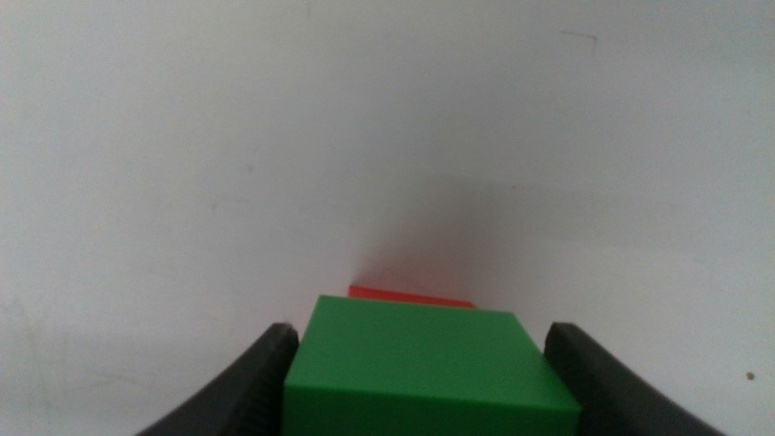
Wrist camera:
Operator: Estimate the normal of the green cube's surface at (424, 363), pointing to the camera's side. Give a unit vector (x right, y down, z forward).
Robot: [0.12, -0.98, -0.14]
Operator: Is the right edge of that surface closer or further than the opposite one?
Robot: further
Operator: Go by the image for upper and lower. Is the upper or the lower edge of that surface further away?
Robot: upper
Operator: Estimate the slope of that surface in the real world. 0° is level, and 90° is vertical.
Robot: 79 degrees
